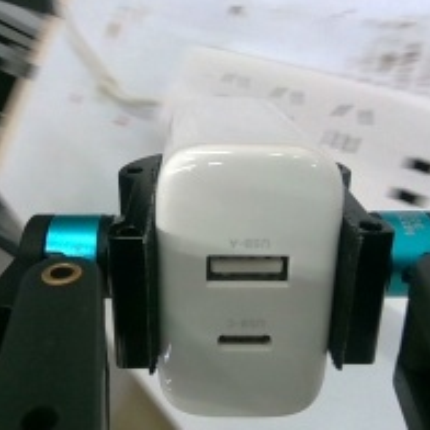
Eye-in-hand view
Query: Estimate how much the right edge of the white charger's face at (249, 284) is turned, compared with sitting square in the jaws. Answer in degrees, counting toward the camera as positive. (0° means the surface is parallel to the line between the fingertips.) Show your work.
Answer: Normal (right, down, forward): (0.05, 0.35, -0.94)
Line between the fingertips: (1.00, 0.00, 0.08)
Result: 2
